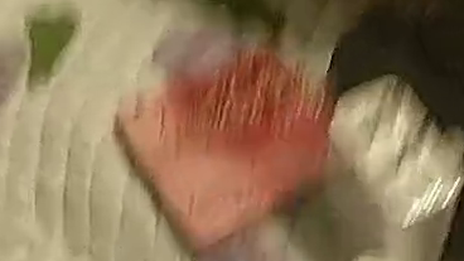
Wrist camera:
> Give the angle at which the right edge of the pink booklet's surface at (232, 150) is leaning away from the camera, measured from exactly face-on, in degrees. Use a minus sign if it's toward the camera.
-9
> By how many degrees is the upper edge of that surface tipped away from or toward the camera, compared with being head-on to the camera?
42° away from the camera
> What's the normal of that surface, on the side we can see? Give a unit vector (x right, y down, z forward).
[-0.11, -0.69, -0.72]
